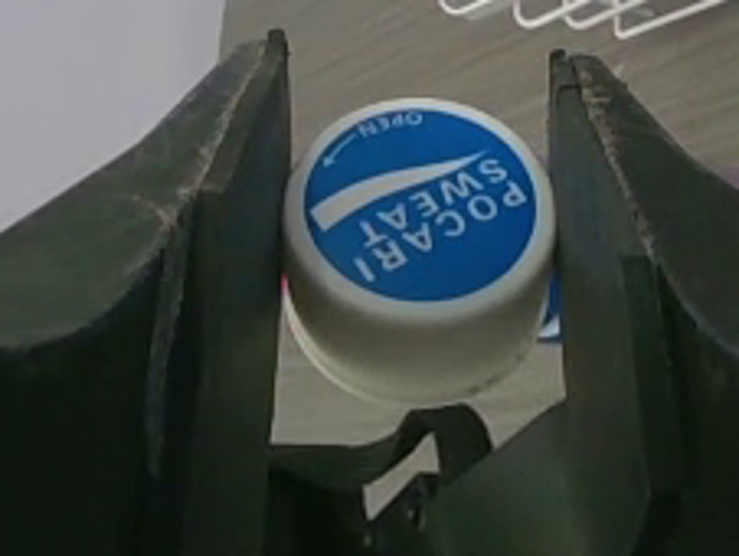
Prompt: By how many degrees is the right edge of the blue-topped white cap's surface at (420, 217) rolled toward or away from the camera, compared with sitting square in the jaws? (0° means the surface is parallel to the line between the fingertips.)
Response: 4 deg away.

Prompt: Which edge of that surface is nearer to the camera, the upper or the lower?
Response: Lower.

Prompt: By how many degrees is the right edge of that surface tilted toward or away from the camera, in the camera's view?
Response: 4 deg away.

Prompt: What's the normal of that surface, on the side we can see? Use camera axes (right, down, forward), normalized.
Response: (0.03, -0.53, -0.85)

